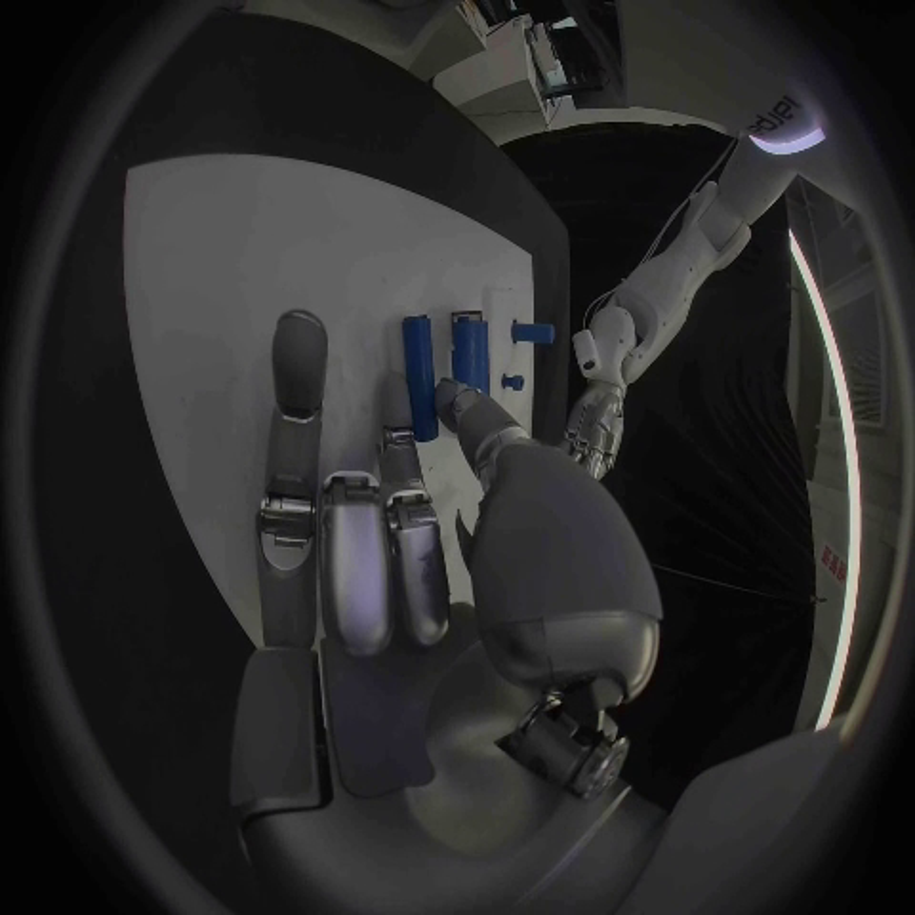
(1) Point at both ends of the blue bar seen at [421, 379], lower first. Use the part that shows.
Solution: [427, 441] and [414, 316]
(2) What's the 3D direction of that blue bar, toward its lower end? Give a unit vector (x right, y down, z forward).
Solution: [0.09, 0.92, 0.39]
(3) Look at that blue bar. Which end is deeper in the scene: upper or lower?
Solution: Lower
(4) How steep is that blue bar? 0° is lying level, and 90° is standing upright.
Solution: 1°
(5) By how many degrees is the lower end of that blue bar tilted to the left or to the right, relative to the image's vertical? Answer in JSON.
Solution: {"direction": "right", "degrees": 6}
